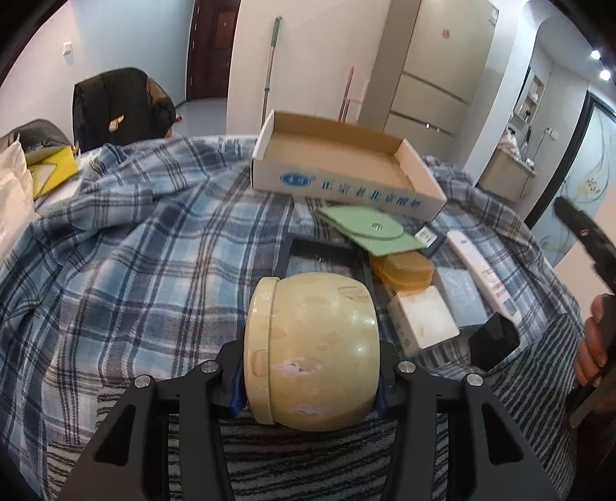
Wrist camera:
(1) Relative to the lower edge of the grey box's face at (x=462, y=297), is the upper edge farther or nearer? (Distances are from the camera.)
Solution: Farther
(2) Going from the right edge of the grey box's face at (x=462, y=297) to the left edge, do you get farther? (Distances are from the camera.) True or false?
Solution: False
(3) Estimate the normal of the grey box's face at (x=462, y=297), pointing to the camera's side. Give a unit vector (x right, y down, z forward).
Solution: (0.18, -0.67, -0.72)
